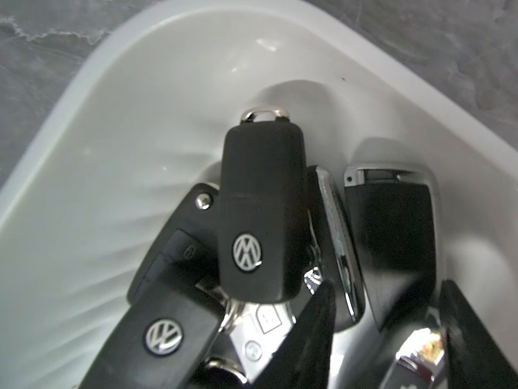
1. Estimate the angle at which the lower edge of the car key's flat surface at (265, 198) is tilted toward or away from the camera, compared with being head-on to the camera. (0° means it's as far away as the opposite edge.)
Away by 6°.
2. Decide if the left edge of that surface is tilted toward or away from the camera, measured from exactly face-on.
Away.
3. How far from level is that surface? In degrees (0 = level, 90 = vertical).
5°.
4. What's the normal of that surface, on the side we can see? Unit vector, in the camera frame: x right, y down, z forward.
[-0.39, 0.08, -0.92]
